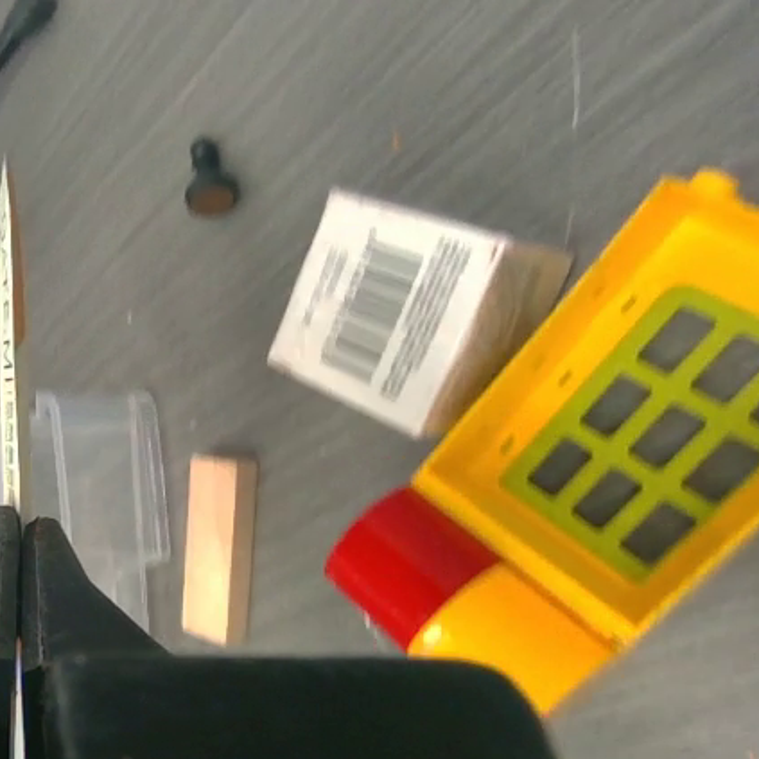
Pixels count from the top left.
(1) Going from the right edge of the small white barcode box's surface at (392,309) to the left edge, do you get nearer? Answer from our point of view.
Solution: no
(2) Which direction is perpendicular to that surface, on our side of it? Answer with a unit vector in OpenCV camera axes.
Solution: x=-0.47, y=-0.02, z=-0.88
